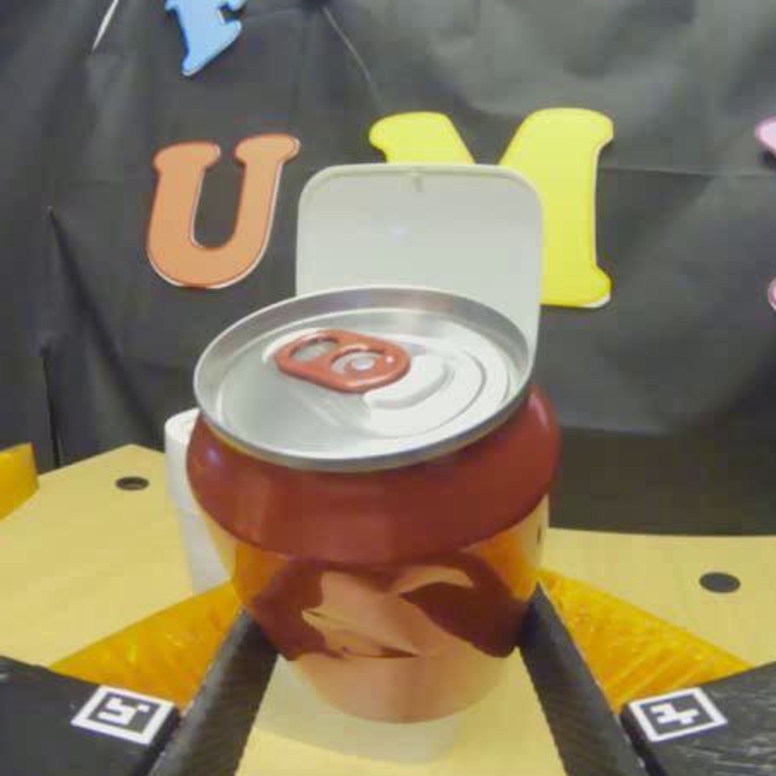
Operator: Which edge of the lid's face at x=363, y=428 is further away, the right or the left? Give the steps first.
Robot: Normal (right, down, forward): x=-0.08, y=-0.74, z=-0.67
Result: left
